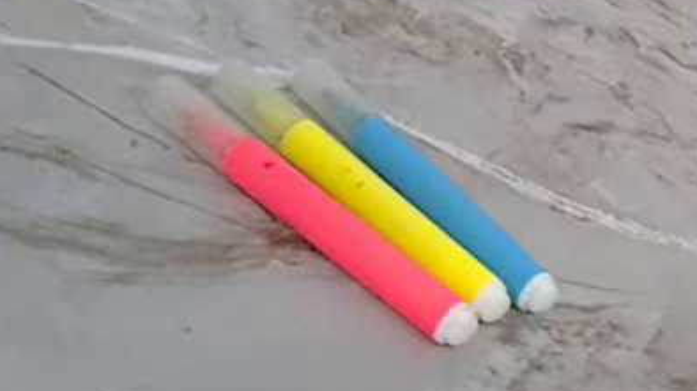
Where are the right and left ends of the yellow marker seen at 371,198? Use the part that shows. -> 506,312 and 217,70
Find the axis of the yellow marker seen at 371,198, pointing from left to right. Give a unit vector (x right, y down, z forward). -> (0.59, 0.53, -0.61)
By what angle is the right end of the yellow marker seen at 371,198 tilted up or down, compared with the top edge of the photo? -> 40° down.
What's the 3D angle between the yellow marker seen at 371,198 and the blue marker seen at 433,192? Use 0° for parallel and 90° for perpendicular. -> 4°.
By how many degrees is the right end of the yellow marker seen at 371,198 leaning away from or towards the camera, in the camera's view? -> 37° towards.
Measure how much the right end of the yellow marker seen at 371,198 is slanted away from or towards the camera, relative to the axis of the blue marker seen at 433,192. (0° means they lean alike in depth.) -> 4° away.
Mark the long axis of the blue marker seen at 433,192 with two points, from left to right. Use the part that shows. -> 297,70 and 555,302
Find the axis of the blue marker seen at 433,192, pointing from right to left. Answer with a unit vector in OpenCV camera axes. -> (-0.53, -0.53, 0.66)
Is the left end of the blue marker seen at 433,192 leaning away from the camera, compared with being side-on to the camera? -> Yes.
